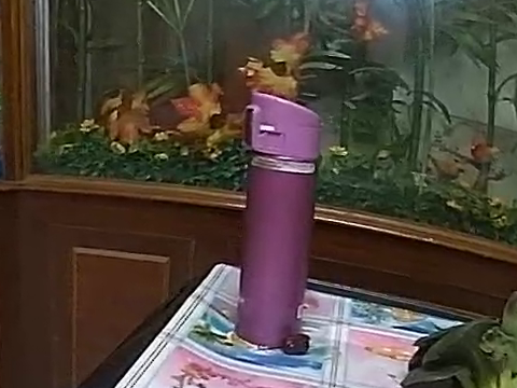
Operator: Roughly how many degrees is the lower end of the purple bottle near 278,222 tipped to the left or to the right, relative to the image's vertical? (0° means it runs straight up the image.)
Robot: 5° to the left
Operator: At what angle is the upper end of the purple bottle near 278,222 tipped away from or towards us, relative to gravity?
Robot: 2° towards us
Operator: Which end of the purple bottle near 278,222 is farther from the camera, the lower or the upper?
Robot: the lower end
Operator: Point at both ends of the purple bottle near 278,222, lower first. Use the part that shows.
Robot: 263,348 and 287,96
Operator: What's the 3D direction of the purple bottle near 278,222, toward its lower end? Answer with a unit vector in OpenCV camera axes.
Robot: (-0.10, 0.98, 0.17)
